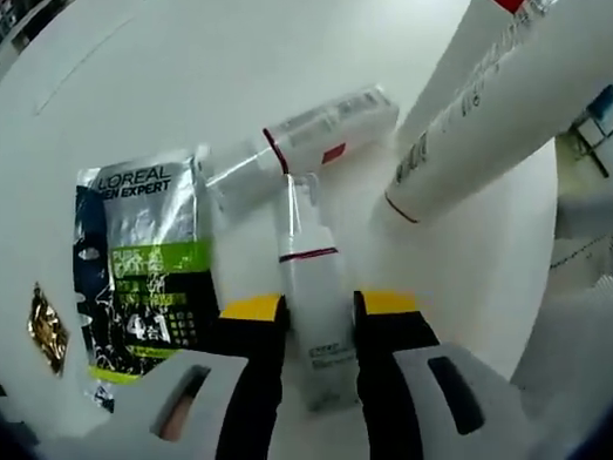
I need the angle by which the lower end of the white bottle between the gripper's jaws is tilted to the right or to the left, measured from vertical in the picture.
11 deg right.
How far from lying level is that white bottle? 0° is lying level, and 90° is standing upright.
7 deg.
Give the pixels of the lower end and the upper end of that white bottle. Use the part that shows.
x=340, y=407 and x=295, y=174
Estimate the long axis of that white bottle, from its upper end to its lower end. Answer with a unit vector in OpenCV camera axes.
[0.17, 0.94, -0.30]
